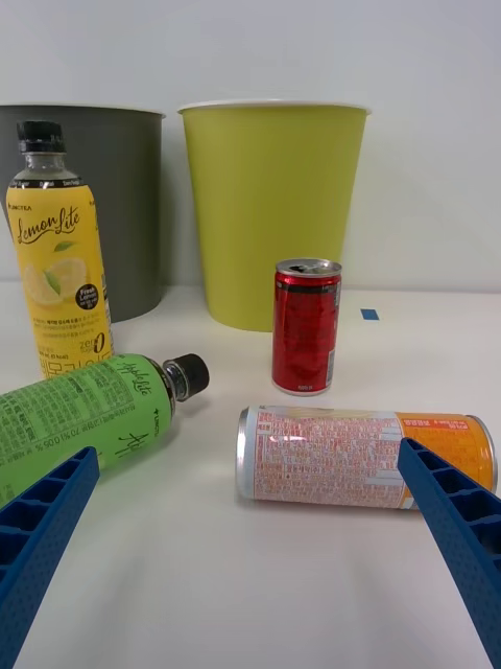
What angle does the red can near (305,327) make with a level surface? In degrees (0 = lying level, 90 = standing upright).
89 deg.
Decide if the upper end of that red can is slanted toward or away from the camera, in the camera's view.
Toward the camera.
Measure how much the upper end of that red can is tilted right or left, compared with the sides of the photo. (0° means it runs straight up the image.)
Right by 3 deg.
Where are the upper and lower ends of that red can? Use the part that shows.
(308,258) and (302,394)
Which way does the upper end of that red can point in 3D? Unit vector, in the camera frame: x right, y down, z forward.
x=-0.01, y=-0.91, z=-0.41
